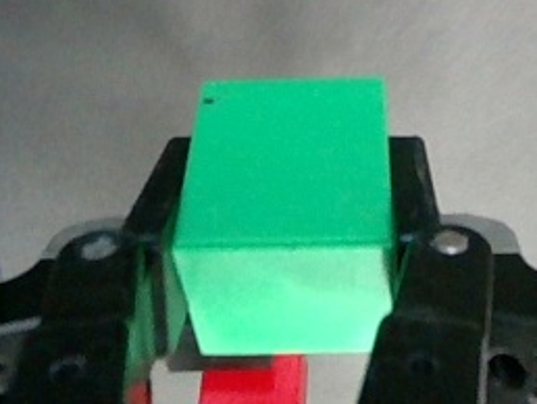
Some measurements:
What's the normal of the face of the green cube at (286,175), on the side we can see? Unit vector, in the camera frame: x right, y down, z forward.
(-0.07, -0.60, -0.79)
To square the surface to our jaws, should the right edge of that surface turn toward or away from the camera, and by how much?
Turn it 1° toward the camera
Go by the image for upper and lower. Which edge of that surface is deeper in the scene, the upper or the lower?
Upper
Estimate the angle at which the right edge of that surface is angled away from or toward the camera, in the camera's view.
4° toward
